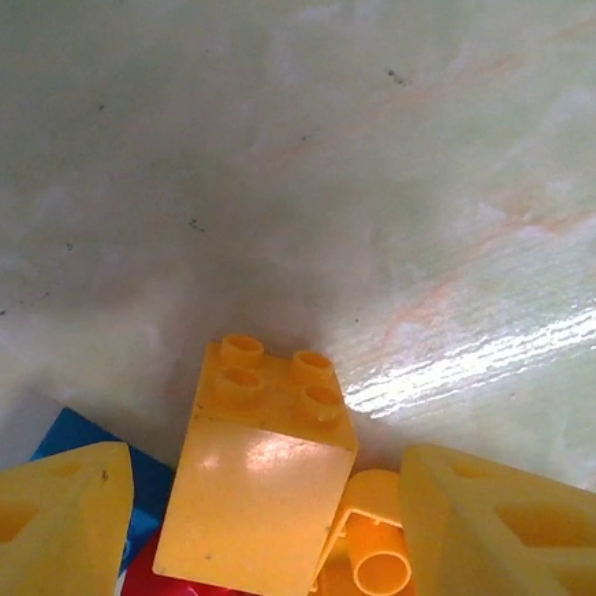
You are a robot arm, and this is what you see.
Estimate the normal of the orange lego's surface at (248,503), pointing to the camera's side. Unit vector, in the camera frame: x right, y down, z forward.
(0.06, 0.31, -0.95)

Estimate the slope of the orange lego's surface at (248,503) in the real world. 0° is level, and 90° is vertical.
1°

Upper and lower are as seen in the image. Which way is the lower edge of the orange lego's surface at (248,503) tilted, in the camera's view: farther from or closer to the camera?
farther

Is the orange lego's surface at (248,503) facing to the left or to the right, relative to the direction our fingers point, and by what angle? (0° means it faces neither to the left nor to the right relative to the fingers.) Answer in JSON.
{"direction": "none", "degrees": 0}

